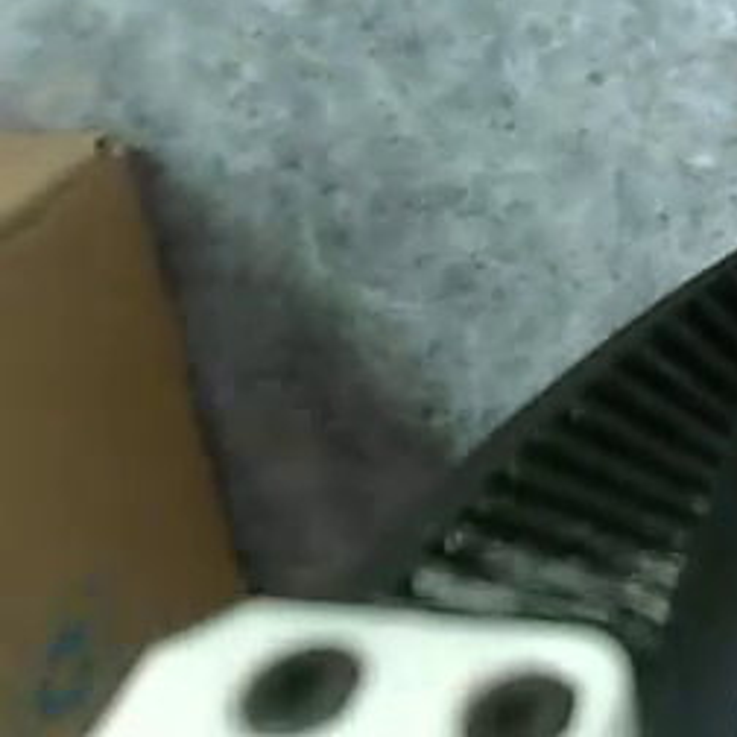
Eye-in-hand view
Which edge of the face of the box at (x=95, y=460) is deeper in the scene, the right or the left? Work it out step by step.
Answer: Normal (right, down, forward): x=0.91, y=0.05, z=-0.40
Result: Right
